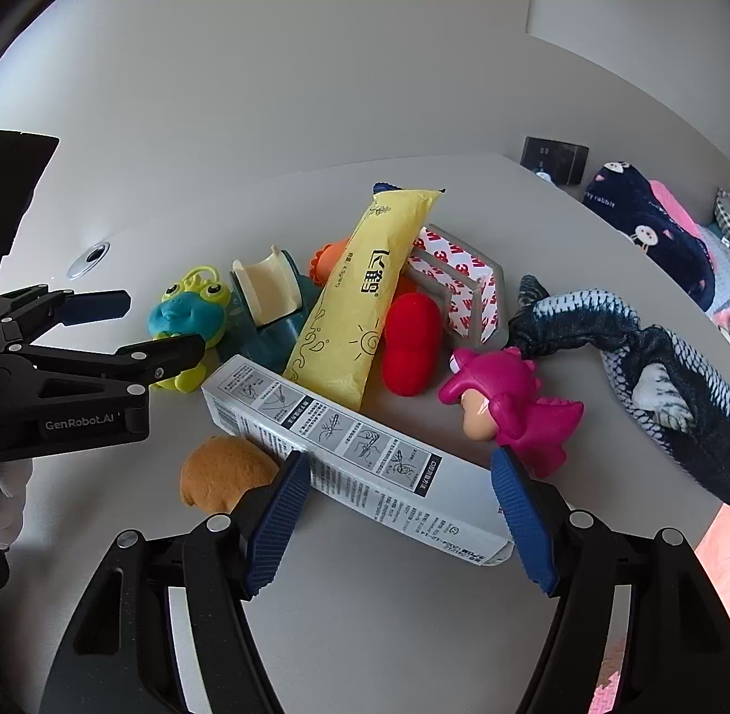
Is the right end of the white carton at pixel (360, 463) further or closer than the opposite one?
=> closer
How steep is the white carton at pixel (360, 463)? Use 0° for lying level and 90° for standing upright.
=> 2 degrees
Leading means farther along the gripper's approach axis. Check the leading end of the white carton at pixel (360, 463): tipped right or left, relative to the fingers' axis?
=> left
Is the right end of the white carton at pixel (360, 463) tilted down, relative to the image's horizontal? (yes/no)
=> yes
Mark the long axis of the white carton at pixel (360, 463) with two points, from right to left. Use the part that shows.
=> (516, 542) and (213, 367)
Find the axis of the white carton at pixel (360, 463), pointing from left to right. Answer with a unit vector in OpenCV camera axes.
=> x=0.85, y=0.43, z=-0.32
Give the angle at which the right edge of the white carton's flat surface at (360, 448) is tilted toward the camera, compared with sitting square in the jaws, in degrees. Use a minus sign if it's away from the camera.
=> -6
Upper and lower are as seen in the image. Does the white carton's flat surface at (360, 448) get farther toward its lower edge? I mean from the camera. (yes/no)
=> no
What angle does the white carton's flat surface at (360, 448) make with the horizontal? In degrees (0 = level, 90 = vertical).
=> 7 degrees
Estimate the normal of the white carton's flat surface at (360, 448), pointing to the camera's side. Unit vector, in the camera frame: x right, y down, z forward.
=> x=0.03, y=-0.69, z=-0.72
